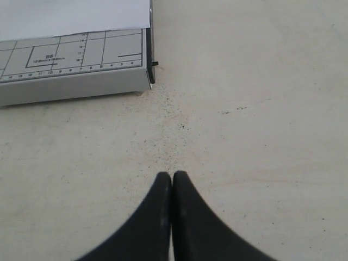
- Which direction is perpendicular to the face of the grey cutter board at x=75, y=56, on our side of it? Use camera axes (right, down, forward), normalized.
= [-0.11, -0.54, -0.84]
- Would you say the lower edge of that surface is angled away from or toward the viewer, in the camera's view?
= toward the viewer
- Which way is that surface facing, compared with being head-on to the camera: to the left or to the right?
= to the left
